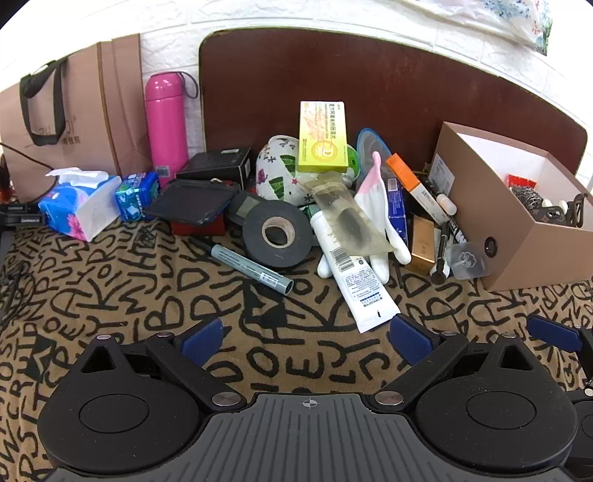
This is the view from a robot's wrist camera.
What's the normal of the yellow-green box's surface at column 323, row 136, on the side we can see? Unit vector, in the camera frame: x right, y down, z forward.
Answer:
[-0.04, -0.28, -0.96]
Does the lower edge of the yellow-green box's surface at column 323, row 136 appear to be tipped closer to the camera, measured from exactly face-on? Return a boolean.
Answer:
True
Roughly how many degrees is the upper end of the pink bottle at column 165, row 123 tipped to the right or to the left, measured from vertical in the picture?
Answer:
Left by 4 degrees.
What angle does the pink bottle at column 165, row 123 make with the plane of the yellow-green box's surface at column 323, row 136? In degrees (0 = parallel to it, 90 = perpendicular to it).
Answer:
49 degrees.
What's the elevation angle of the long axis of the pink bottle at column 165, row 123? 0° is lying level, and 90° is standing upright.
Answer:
80 degrees.
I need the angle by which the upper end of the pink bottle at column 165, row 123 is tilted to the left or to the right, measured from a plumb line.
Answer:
Right by 4 degrees.
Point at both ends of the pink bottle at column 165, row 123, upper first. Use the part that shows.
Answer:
column 163, row 72 and column 171, row 174
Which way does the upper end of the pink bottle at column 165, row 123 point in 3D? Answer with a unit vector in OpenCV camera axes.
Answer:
[0.04, -0.84, -0.55]
